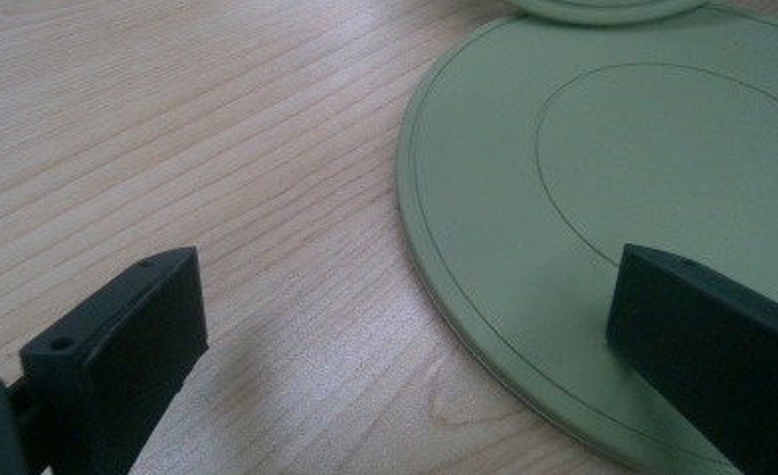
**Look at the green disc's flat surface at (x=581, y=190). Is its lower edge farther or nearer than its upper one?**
Nearer.

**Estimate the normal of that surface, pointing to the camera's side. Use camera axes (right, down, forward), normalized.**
(0.03, -0.47, -0.88)

